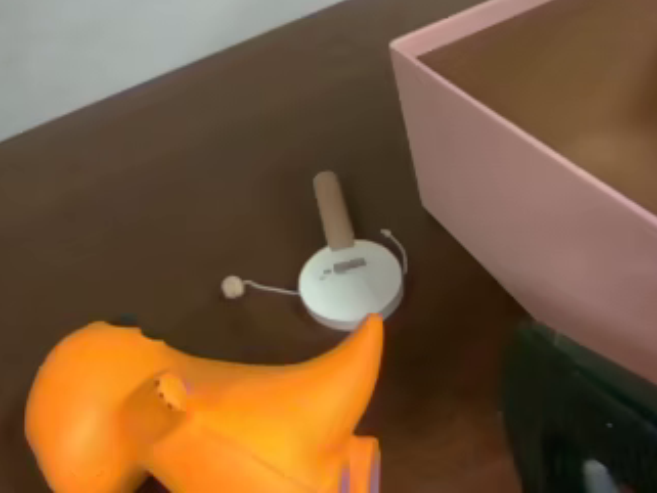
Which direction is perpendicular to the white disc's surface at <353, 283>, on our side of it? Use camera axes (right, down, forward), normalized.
[-0.26, -0.67, -0.69]
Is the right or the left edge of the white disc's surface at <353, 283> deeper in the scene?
left
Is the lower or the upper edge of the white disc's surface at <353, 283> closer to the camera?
lower
